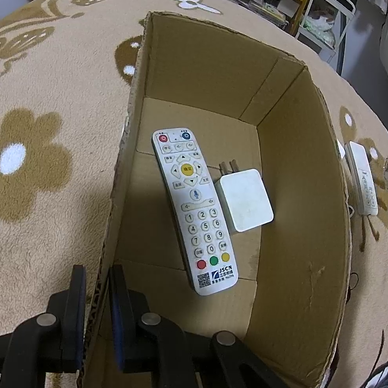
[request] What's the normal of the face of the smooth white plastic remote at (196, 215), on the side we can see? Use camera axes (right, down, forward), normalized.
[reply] x=0.33, y=-0.35, z=-0.88
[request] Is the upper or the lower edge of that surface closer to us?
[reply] Lower
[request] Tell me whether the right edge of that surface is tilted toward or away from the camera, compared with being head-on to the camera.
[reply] Away
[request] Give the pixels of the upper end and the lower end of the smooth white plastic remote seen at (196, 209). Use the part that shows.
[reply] (167, 126) and (216, 293)
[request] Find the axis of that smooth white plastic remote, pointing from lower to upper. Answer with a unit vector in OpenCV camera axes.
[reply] x=-0.30, y=-0.92, z=0.26
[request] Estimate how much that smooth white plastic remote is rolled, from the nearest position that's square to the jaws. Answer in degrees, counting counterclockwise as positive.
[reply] 13
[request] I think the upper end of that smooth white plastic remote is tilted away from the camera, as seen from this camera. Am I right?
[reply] Yes
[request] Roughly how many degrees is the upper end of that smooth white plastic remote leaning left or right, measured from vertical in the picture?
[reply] 17 degrees left
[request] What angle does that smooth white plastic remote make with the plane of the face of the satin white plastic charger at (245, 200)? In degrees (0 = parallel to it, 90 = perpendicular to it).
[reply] 3 degrees
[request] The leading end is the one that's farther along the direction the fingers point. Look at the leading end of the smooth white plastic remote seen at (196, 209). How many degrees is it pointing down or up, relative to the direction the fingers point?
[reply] 57 degrees up
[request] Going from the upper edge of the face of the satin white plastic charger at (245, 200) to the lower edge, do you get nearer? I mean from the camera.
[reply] Yes
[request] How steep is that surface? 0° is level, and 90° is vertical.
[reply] 5 degrees
